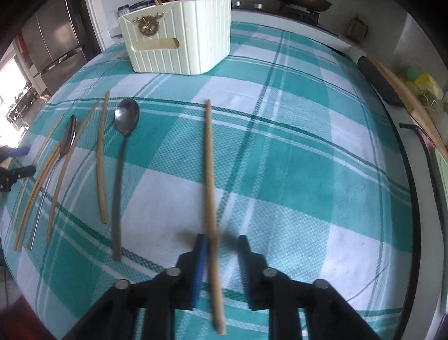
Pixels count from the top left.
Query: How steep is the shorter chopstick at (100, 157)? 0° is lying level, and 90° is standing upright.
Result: 0°
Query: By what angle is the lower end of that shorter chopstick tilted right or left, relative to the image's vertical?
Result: 1° left
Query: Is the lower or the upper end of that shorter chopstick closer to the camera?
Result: the lower end
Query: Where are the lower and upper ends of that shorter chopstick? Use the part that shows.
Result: (105, 223) and (107, 90)
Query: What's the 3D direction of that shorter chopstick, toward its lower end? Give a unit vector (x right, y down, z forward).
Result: x=0.40, y=0.80, z=-0.45
